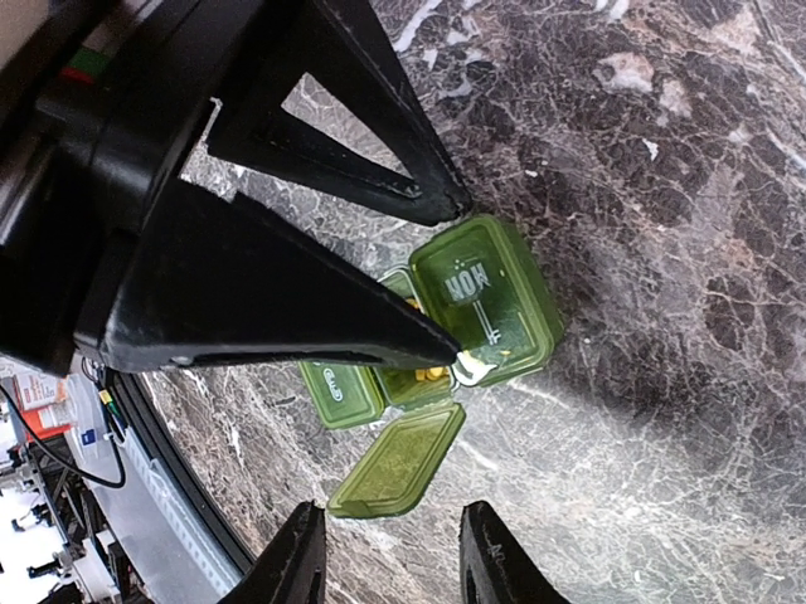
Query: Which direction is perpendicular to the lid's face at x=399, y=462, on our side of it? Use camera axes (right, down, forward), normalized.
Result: (-0.46, -0.88, -0.12)
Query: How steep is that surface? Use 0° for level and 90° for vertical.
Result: 78°
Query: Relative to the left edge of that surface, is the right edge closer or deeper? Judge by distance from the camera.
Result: Closer
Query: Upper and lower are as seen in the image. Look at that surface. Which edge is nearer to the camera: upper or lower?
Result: Lower
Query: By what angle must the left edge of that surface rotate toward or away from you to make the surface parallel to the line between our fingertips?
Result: Turn it toward me by 27°
